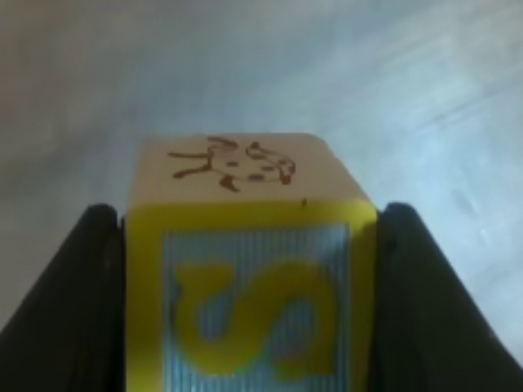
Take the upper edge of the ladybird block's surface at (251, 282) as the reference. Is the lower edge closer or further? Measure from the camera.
Further
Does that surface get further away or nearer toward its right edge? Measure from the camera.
Further away
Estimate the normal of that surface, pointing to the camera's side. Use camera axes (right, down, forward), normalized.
[0.15, 0.28, -0.95]
